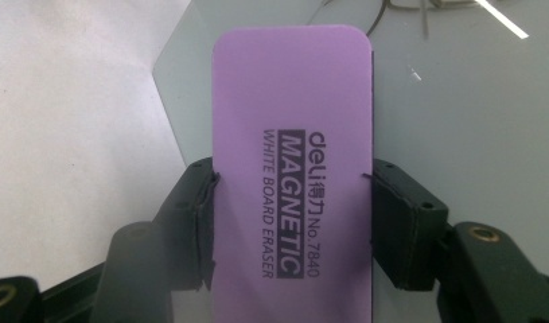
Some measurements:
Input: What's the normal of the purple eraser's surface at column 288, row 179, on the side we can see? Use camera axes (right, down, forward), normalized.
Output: (-0.09, 0.01, -1.00)
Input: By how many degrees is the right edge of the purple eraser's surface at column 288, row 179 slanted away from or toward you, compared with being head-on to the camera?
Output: 2 degrees toward
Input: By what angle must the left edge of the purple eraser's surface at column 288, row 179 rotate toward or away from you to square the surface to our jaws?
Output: turn it 8 degrees toward me
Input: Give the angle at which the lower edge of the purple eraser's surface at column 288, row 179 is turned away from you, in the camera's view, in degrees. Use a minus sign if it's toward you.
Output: 4
